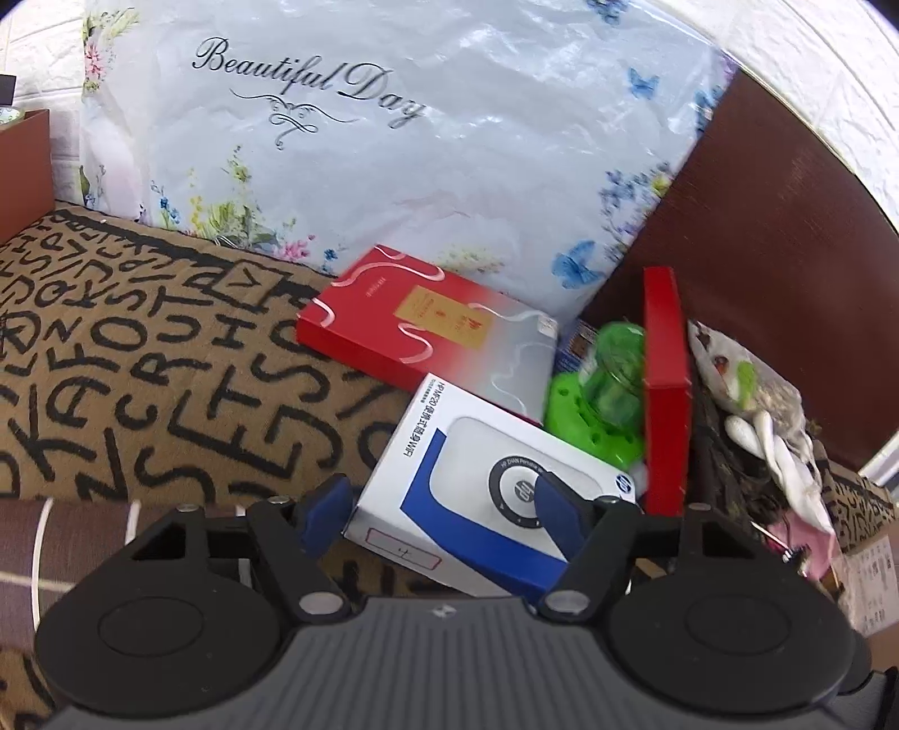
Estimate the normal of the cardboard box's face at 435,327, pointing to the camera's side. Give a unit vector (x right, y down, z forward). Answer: x=0.28, y=-0.69, z=-0.67
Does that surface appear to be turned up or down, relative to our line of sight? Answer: Up.
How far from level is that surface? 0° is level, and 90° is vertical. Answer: 1 degree.
